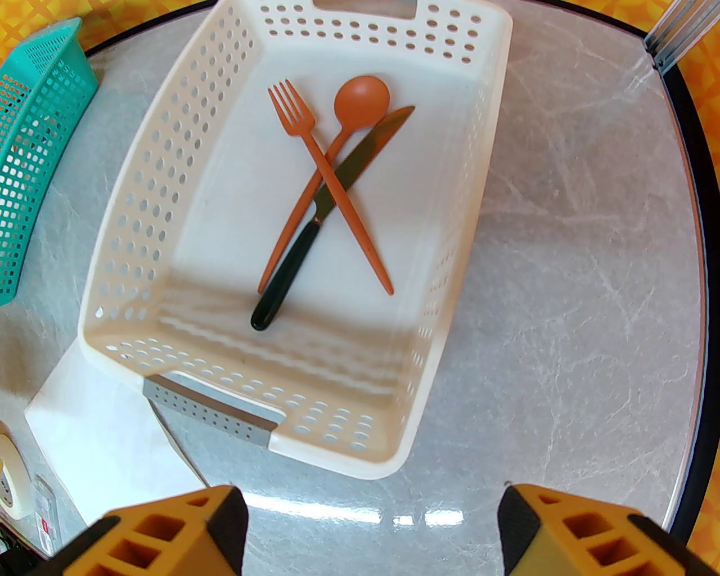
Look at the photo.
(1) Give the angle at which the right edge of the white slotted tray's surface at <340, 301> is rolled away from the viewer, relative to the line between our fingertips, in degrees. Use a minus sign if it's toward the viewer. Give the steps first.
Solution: Normal (right, down, forward): (-0.09, -0.08, -0.99)
Line between the fingertips: (1.00, -0.01, -0.02)
Result: -4
